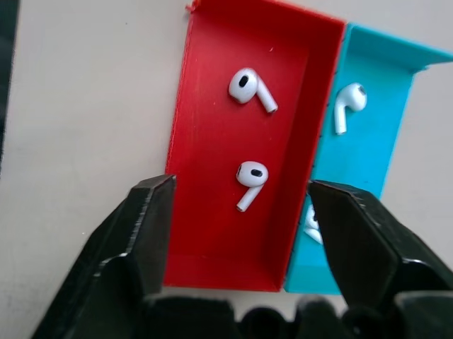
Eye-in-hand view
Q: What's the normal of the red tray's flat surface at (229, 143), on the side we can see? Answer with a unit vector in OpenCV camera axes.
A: (0.18, 0.18, -0.97)
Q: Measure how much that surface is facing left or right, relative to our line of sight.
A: right by 11°
